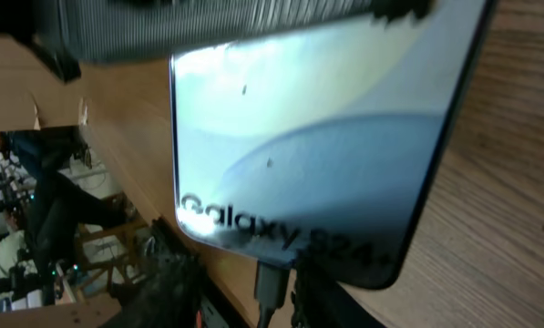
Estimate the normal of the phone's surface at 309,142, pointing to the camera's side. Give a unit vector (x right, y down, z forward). [-0.26, 0.36, -0.90]
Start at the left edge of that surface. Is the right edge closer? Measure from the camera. Yes
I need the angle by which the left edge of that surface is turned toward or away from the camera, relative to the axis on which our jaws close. Away from the camera by 19 degrees
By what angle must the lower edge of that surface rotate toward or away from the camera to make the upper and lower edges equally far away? Turn it toward the camera by 17 degrees
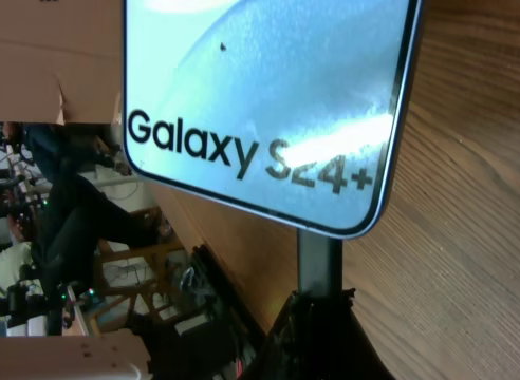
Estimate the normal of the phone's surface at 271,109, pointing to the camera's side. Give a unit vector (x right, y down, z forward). [-0.54, 0.17, -0.82]
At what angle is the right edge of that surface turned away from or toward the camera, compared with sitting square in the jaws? Toward the camera by 22 degrees
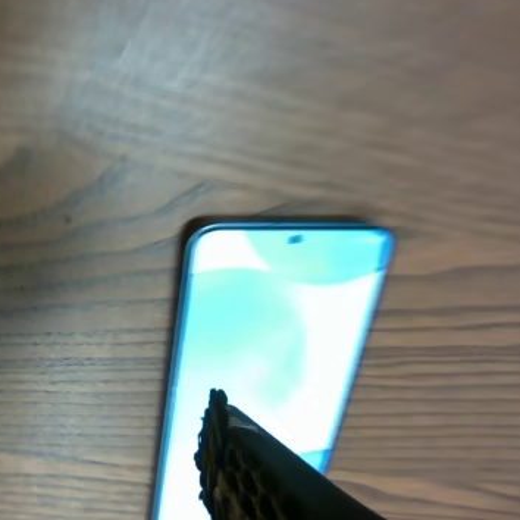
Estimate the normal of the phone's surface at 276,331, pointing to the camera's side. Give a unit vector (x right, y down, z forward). [0.41, 0.38, -0.83]
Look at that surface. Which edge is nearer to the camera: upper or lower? The upper edge
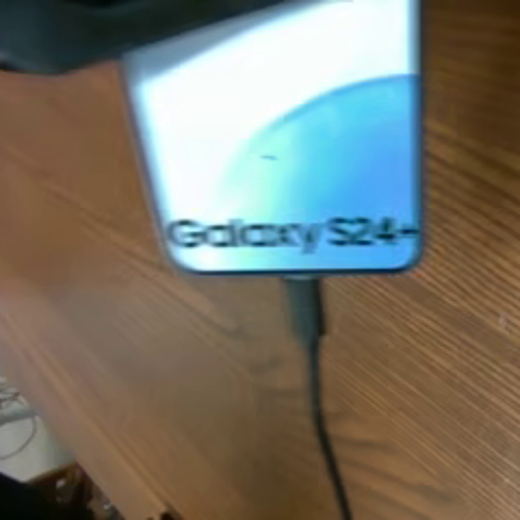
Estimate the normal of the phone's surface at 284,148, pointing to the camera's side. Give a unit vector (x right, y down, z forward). [-0.18, 0.43, -0.89]
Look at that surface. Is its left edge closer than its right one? No
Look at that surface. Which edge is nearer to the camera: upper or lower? The upper edge
